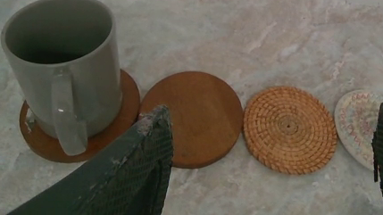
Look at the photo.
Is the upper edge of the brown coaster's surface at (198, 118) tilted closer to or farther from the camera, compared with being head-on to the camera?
farther
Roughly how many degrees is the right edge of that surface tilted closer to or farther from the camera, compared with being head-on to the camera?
farther by 4°
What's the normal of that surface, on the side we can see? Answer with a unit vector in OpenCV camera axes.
x=0.04, y=-0.53, z=-0.85
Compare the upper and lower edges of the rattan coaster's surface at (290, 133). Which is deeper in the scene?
upper
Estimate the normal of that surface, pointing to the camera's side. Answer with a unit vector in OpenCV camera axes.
x=0.05, y=-0.54, z=-0.84
